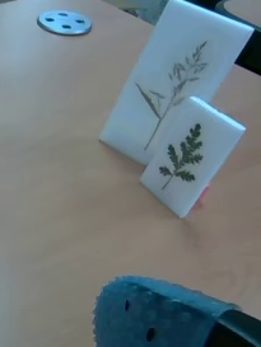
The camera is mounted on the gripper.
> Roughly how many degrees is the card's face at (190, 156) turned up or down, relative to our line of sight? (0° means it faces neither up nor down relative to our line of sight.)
down by 10°
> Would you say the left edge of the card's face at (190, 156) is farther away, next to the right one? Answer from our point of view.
yes
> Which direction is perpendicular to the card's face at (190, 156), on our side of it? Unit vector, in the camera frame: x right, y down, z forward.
x=-0.70, y=0.15, z=-0.70
